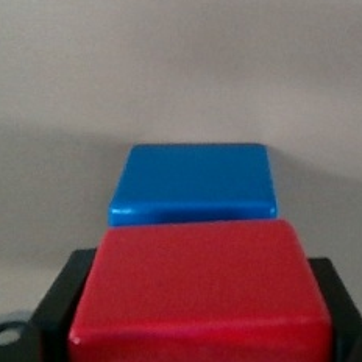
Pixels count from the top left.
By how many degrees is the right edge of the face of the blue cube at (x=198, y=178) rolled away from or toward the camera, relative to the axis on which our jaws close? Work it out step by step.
Normal (right, down, forward): (-0.03, -0.89, -0.45)
Line between the fingertips: (0.99, 0.00, -0.10)
Result: 1 degree away
